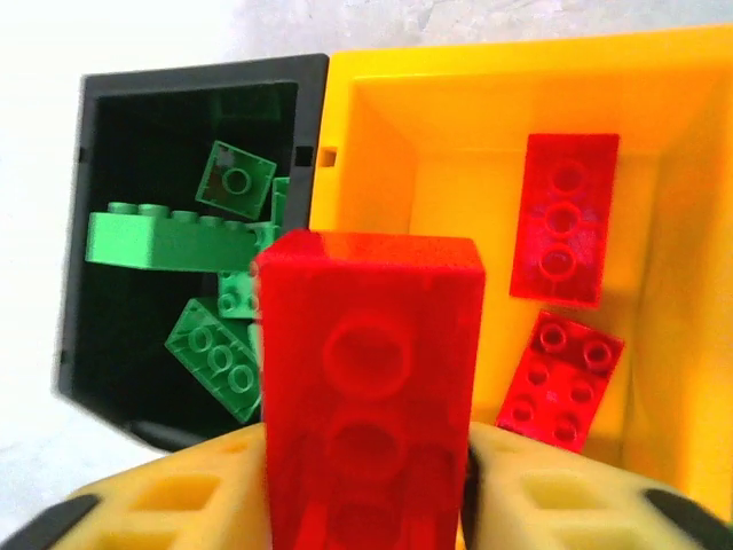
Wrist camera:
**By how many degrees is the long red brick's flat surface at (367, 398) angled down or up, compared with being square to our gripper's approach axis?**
up by 9 deg

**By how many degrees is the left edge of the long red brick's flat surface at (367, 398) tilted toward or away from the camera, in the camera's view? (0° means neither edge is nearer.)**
away by 2 deg

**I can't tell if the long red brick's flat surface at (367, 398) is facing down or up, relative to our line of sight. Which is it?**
down

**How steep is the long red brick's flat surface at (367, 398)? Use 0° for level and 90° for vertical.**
27 deg

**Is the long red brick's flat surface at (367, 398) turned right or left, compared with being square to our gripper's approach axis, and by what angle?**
left by 2 deg

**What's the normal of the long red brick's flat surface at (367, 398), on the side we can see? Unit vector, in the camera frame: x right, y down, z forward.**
[-0.04, 0.30, -0.95]

